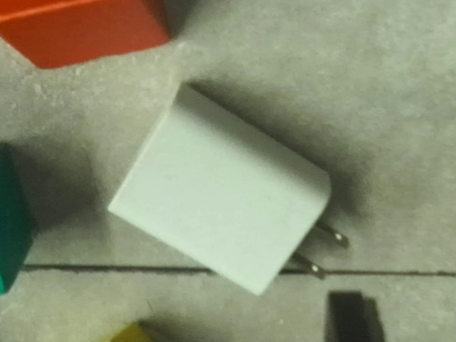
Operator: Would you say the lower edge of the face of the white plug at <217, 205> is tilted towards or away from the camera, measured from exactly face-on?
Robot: Away
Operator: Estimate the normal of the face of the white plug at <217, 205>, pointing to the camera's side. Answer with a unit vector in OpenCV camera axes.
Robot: [-0.05, 0.34, -0.94]
